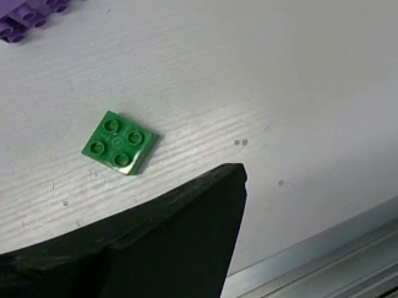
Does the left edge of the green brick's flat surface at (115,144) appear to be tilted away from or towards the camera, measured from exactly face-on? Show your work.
Normal (right, down, forward): x=-0.09, y=-0.06, z=-0.99
Result: Away from the camera
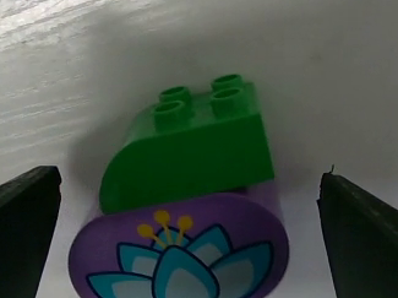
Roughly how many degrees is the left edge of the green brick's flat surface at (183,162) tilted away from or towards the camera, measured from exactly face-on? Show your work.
Normal (right, down, forward): x=-0.07, y=0.34, z=-0.94
Result: Away from the camera by 6°
